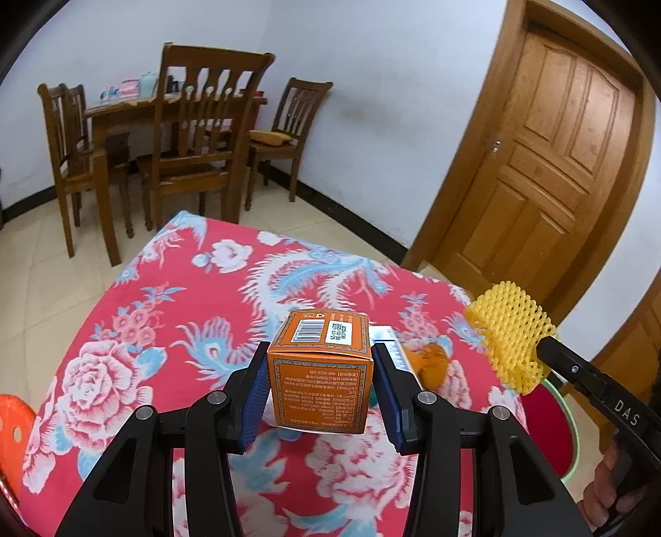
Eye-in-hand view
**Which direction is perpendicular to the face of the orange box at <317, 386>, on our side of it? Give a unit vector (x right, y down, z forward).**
(-0.08, 0.16, -0.98)

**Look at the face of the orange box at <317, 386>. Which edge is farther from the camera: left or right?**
Left.

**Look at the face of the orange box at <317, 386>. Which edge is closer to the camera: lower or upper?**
Upper.

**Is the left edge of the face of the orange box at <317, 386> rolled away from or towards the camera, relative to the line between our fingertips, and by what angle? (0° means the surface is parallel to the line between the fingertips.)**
6 deg away.

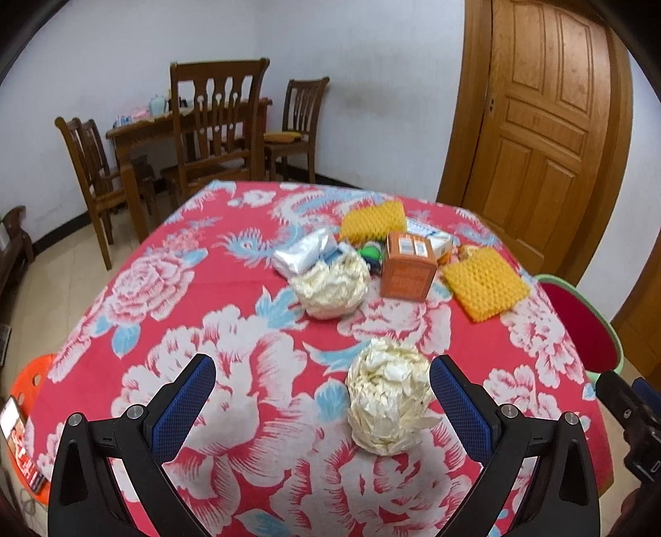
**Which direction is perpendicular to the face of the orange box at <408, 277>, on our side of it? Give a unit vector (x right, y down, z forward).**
(-0.16, 0.60, -0.78)

